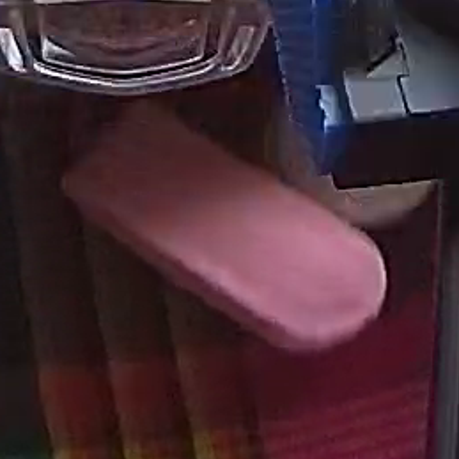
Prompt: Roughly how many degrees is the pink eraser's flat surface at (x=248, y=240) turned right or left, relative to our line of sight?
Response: 7° right

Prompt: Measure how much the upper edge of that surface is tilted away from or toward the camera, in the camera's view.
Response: 6° away from the camera

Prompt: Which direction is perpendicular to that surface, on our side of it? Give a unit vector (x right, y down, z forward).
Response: x=0.11, y=-0.12, z=-0.99

